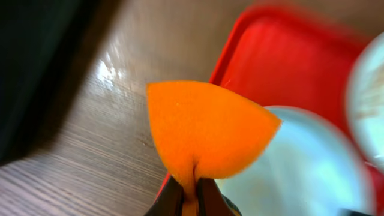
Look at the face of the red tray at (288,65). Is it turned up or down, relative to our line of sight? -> up
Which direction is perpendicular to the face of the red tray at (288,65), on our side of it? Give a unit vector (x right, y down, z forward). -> [0.05, -0.10, -0.99]
